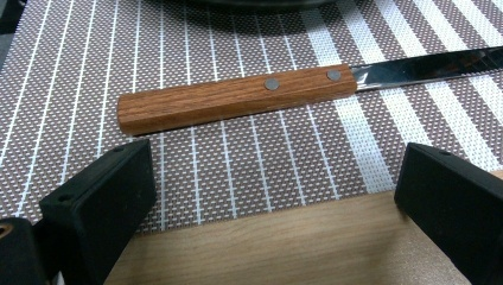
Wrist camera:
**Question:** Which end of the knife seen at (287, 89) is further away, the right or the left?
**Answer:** right

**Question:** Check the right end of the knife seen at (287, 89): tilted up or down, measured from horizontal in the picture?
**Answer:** up

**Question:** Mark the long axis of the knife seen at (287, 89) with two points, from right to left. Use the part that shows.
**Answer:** (502, 56) and (117, 116)

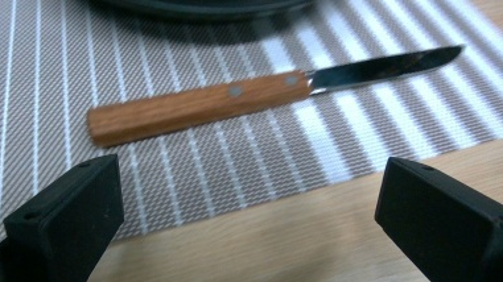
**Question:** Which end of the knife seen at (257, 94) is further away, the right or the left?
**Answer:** right

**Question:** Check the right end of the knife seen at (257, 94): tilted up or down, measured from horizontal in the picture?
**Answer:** up

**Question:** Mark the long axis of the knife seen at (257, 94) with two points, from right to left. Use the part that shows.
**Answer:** (462, 50) and (89, 131)

